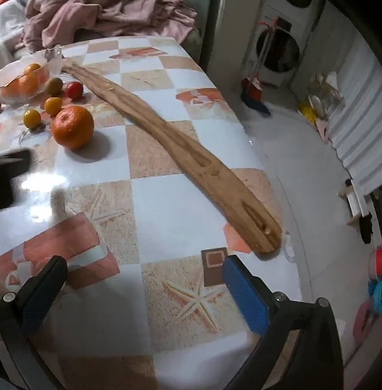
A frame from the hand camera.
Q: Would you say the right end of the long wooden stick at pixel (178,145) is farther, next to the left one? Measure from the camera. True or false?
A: false
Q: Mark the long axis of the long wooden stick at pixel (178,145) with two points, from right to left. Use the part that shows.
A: (276,250) and (61,62)
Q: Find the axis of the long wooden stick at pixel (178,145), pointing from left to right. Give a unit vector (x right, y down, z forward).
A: (0.66, 0.71, -0.25)
